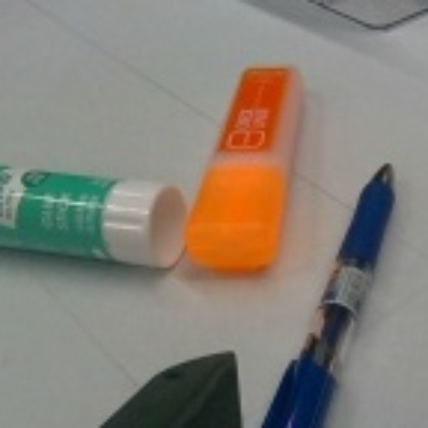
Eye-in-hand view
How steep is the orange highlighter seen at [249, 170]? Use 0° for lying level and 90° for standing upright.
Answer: 1 deg
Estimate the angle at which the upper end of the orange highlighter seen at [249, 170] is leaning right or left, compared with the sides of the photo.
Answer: 15 deg right
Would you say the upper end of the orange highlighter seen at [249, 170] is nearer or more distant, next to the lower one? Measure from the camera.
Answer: more distant
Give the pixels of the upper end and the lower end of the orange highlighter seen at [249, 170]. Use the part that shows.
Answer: [277, 62] and [223, 271]
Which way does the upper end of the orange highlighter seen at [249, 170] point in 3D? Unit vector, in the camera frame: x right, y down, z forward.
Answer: [0.19, -0.61, 0.77]
